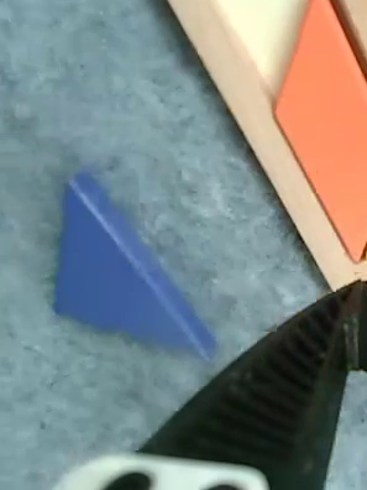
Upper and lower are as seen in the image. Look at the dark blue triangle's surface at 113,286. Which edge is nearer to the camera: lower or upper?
upper
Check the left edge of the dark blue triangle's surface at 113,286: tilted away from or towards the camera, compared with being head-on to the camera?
away
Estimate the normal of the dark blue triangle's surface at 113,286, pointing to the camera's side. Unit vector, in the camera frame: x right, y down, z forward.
x=-0.31, y=0.42, z=-0.85
